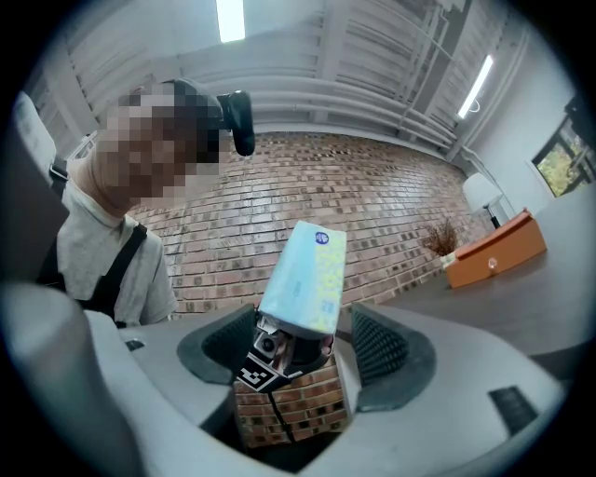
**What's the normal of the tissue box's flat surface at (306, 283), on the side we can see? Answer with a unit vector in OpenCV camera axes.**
[0.10, -0.62, -0.78]

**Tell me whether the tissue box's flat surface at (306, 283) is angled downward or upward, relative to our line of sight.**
up

